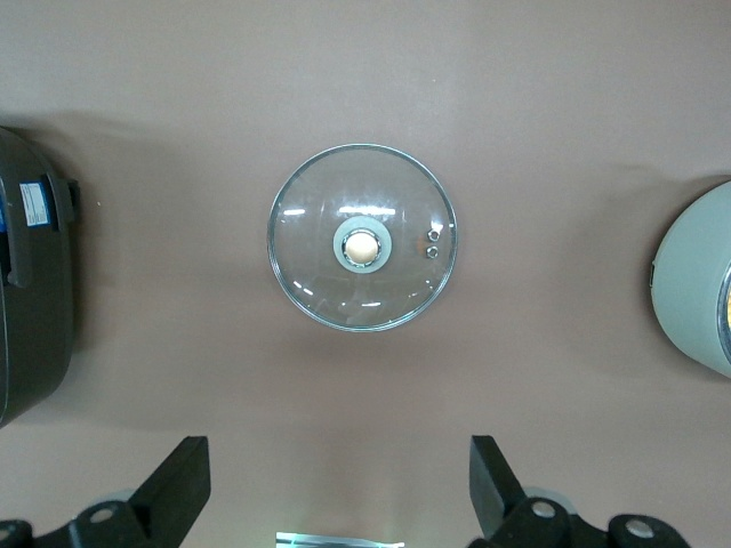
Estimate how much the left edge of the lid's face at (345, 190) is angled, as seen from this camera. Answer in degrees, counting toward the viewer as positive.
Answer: -4
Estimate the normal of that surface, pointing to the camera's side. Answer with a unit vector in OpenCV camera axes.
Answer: x=-0.03, y=0.21, z=-0.98
